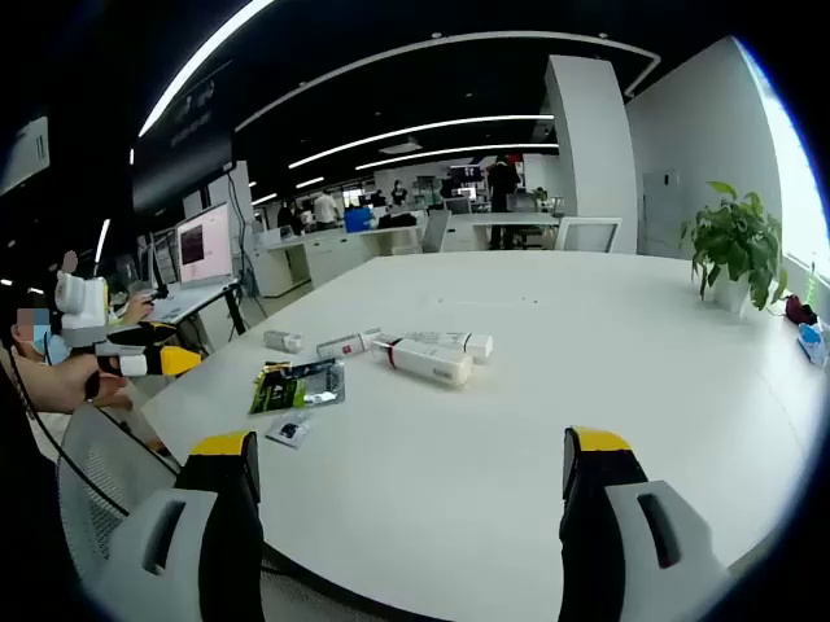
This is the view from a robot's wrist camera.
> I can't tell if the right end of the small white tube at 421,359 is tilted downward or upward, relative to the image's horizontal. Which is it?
down
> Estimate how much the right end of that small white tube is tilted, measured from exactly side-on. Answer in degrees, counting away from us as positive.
-36
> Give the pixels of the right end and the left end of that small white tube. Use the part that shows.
471,373 and 372,343
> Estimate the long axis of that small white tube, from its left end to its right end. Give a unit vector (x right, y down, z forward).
(0.77, 0.13, -0.62)
